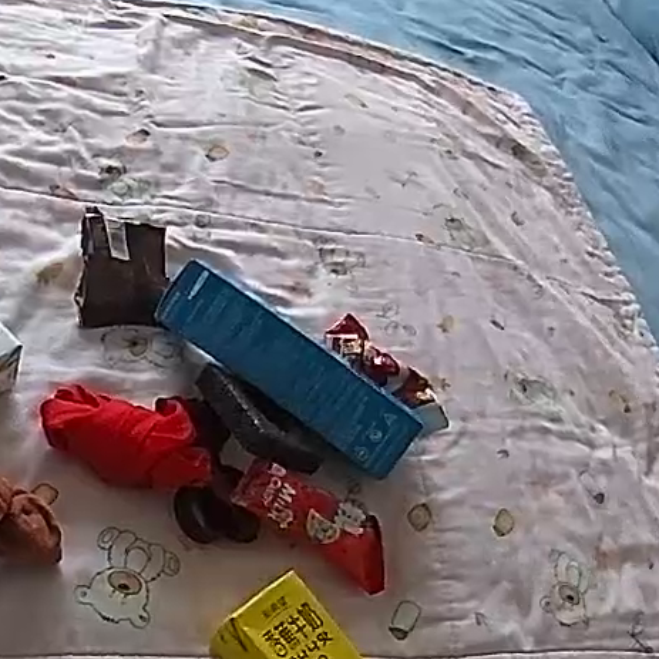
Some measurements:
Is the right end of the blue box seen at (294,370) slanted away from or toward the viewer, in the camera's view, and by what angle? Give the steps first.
Ends: right (415,461); left (170,285)
Axis, left to right (right, down, forward): x=0.82, y=0.58, z=0.02
Result: 1 degree away.
